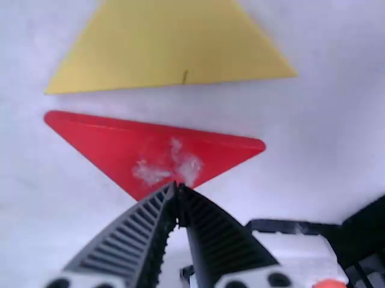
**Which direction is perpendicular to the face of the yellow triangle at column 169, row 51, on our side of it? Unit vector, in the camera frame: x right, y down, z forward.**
[0.06, 0.60, -0.80]

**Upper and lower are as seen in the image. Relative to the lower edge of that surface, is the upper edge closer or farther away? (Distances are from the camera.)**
Closer.

